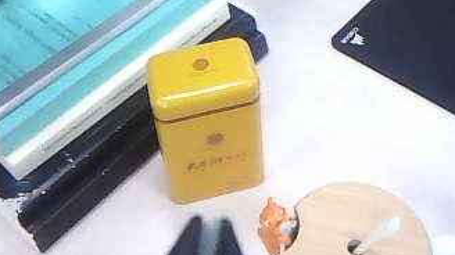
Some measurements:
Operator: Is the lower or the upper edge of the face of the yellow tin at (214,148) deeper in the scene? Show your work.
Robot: Normal (right, down, forward): (0.20, 0.77, -0.61)
Result: Lower.
